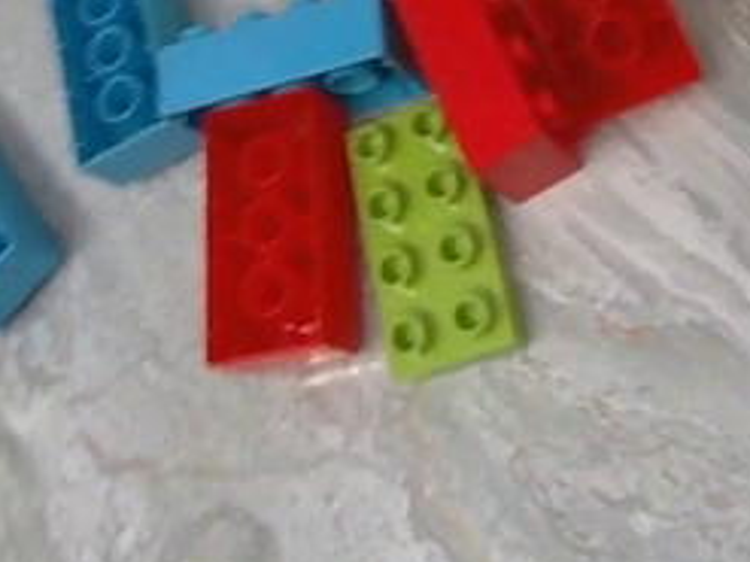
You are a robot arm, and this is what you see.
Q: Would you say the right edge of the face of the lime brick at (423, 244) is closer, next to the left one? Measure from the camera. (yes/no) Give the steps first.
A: Normal (right, down, forward): (-0.43, -0.18, -0.89)
Result: Yes.
